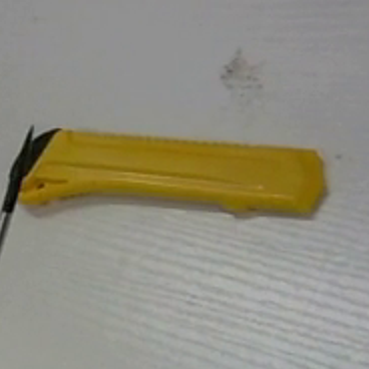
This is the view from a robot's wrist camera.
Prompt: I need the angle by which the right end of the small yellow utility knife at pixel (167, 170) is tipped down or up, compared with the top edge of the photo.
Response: 5° down.

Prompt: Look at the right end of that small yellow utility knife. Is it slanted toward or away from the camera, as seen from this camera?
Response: Toward the camera.

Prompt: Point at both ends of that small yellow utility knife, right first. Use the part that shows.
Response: (325, 185) and (23, 156)

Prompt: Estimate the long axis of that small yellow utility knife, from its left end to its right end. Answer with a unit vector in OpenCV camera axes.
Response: x=0.91, y=0.14, z=-0.39

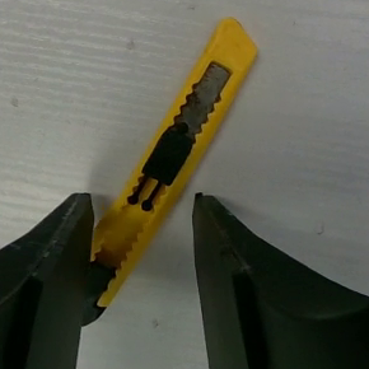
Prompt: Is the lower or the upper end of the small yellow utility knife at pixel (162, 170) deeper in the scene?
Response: The lower end.

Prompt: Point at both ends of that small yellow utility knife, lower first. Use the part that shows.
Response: (77, 318) and (245, 25)

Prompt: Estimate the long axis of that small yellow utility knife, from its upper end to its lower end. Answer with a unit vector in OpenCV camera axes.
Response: x=-0.49, y=0.83, z=0.27

